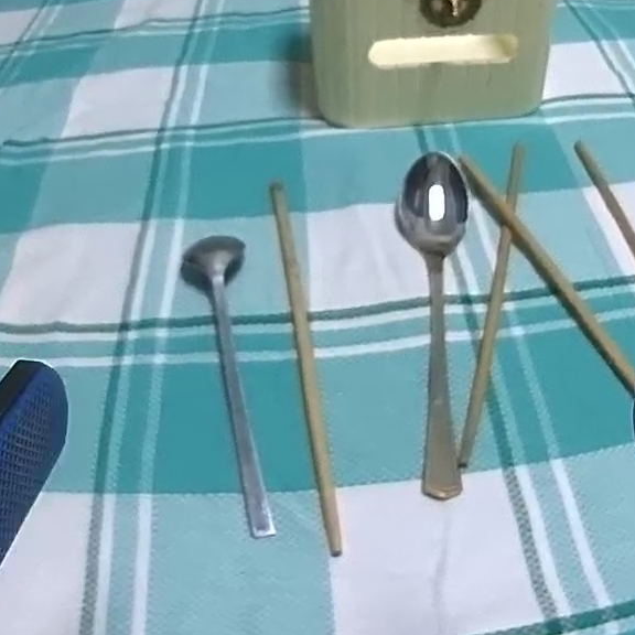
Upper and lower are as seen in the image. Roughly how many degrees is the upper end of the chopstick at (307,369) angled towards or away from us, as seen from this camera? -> away by 39°
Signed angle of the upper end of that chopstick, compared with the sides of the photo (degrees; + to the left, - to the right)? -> 9
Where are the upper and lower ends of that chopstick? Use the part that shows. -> (279,180) and (338,555)
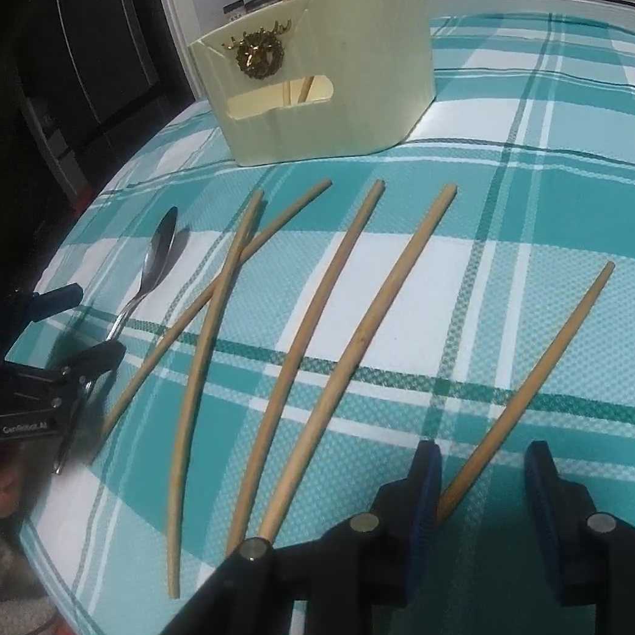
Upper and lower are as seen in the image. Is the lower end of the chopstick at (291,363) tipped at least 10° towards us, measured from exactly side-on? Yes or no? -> yes
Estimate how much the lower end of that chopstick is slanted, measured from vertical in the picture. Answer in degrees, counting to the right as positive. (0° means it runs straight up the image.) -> -22
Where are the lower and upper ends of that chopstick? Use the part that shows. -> (232,557) and (383,181)
